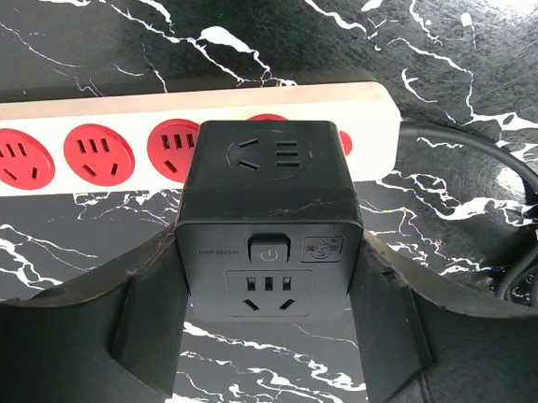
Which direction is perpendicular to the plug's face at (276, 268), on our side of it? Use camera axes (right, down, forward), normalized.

[-0.02, 0.62, -0.79]

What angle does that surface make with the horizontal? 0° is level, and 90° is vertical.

3 degrees

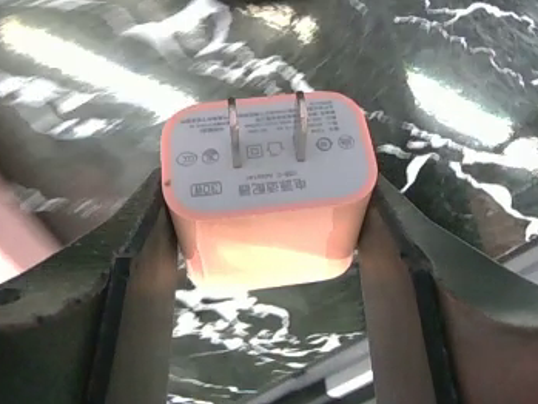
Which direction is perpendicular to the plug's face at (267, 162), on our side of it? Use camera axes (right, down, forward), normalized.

[0.00, -0.32, -0.95]

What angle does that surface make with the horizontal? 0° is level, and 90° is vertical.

73 degrees

